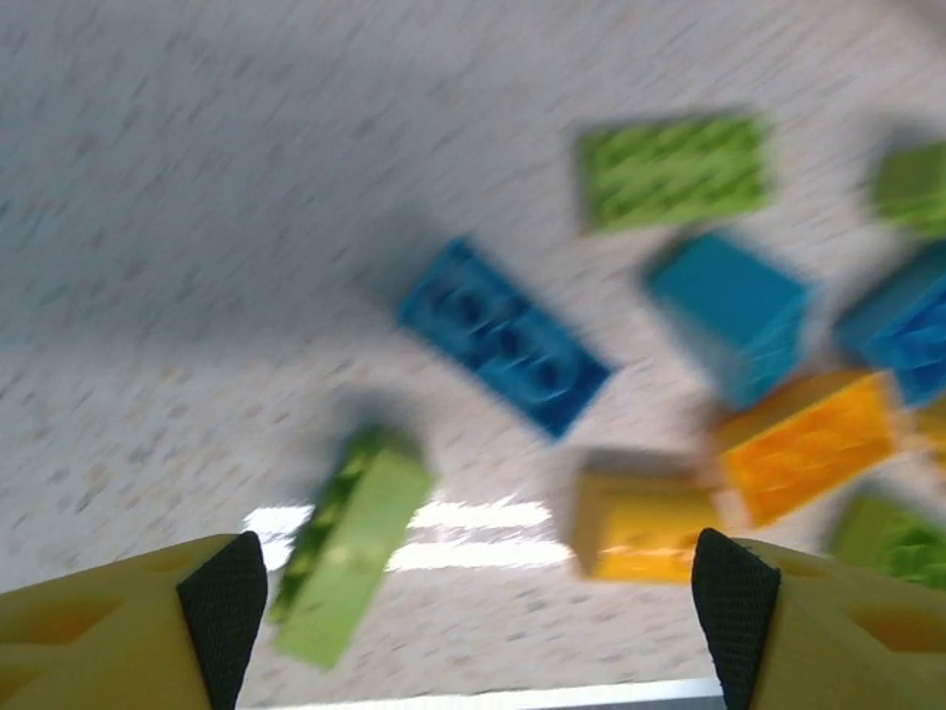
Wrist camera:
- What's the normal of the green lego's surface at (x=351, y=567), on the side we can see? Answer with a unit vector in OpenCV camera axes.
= x=0.15, y=0.08, z=-0.99
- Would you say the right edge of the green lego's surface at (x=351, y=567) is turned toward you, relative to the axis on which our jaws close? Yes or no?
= No
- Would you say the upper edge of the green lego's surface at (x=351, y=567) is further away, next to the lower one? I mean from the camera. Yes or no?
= No
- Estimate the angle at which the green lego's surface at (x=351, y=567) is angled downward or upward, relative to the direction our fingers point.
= 22 deg upward
